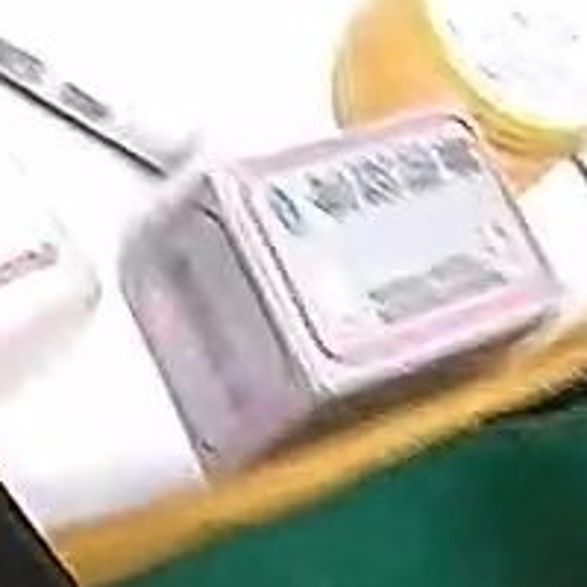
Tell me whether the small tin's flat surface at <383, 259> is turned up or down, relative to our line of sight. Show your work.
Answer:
Normal (right, down, forward): (0.43, -0.42, -0.80)
Result: up
